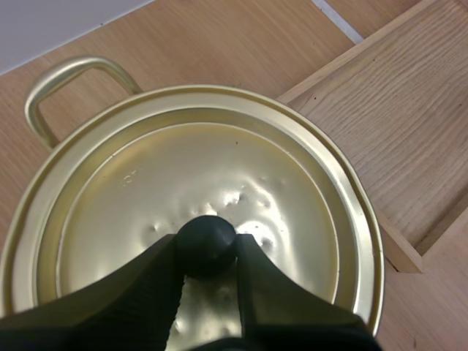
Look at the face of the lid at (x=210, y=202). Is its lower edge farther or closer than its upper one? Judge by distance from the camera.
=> Closer
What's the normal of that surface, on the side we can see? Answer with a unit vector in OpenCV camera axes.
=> x=0.08, y=-0.24, z=-0.97
